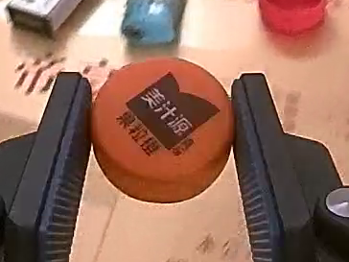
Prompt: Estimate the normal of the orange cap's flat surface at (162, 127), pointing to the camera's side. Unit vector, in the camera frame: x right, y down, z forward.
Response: [0.03, -0.44, -0.90]

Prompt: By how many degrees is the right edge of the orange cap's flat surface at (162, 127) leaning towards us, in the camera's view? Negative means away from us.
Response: -1

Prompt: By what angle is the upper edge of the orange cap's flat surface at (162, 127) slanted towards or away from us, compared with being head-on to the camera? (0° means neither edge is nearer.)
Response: 27° away from us

